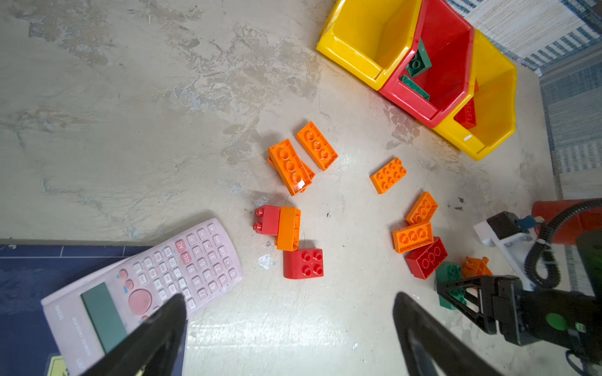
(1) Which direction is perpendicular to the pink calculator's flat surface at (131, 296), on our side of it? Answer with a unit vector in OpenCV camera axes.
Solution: x=0.43, y=-0.19, z=-0.89
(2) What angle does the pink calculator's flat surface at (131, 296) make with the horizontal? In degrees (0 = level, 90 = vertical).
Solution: 4°
